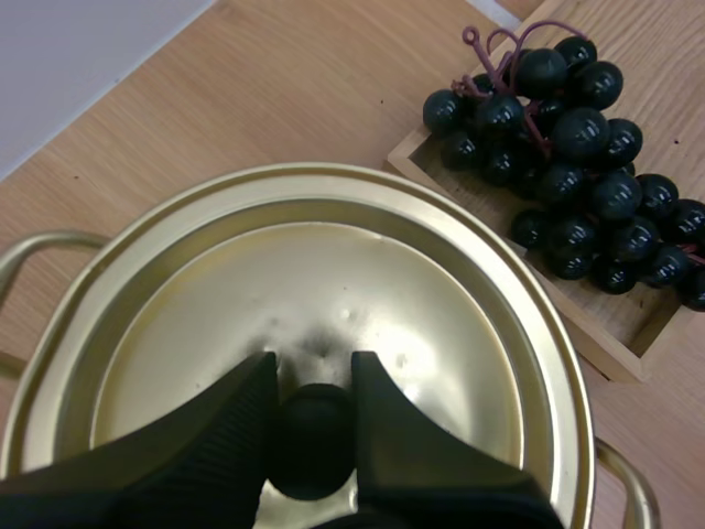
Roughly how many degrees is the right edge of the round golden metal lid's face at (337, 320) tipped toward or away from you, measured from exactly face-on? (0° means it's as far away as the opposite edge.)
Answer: 0°
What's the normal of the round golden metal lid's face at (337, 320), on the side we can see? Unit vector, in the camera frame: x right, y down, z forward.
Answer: (0.03, -0.17, -0.99)
